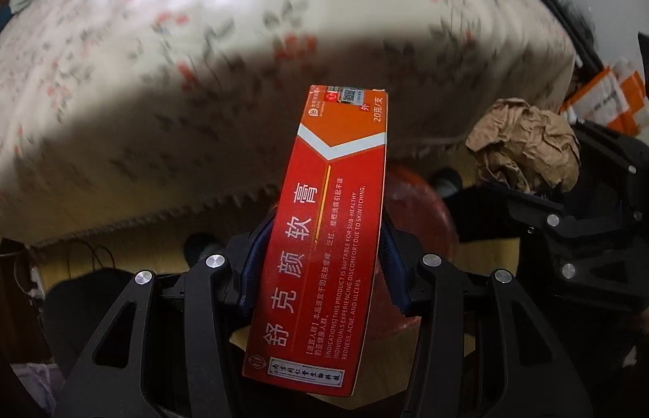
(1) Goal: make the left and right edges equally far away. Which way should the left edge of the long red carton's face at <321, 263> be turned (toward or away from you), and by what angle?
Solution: turn it toward me by 3 deg
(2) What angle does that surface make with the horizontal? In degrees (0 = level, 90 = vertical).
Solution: 14 deg
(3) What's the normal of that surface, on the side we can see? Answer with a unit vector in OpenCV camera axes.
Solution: [-0.04, -0.33, -0.94]
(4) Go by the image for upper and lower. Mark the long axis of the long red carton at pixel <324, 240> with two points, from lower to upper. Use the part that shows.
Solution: <296, 391> and <348, 84>
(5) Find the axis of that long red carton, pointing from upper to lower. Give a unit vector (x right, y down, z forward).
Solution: [-0.16, 0.93, -0.32]
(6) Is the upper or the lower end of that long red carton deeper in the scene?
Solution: upper
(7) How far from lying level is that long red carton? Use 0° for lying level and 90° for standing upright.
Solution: 10 deg
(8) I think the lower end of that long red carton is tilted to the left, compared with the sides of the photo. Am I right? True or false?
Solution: true
